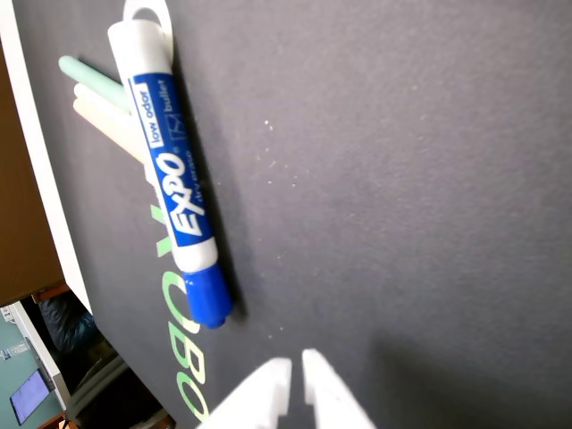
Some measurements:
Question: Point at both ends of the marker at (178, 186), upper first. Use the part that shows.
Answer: (133, 19) and (215, 327)

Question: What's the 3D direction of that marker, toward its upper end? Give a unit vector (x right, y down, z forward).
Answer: (-0.18, -0.96, -0.22)

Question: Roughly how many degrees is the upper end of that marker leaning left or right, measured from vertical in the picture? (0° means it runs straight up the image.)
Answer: Left by 15°

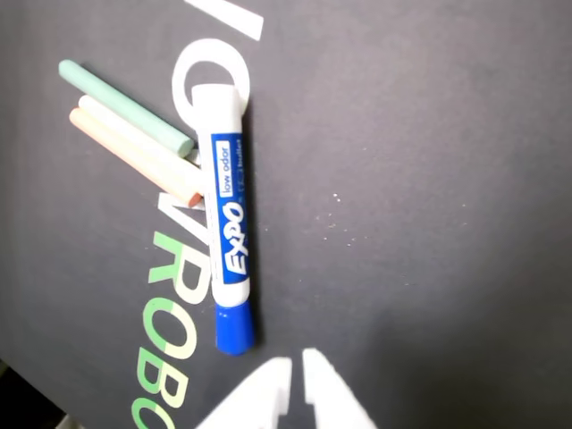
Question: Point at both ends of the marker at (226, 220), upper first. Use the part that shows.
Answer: (216, 84) and (235, 354)

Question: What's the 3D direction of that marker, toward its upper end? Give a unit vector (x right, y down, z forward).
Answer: (-0.02, -0.97, -0.25)

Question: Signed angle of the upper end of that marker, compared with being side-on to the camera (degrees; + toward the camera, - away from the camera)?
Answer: 18

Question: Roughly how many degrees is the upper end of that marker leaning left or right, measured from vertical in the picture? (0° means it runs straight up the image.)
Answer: Left by 4°

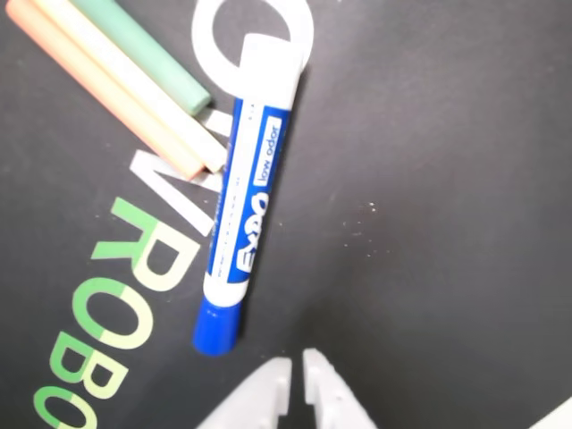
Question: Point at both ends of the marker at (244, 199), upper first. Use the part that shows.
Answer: (278, 38) and (210, 354)

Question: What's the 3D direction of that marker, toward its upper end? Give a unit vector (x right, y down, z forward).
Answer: (0.25, -0.91, -0.34)

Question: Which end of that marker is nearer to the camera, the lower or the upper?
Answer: The upper end

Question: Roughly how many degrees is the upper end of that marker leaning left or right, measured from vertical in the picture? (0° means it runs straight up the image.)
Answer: Right by 12°

